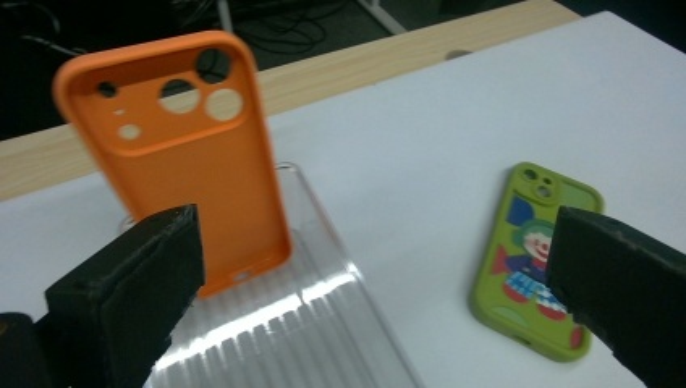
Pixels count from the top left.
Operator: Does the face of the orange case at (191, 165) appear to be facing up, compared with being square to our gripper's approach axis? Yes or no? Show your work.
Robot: Normal (right, down, forward): x=0.39, y=0.60, z=-0.70
Fingers: x=0.00, y=-0.30, z=0.95
Result: No
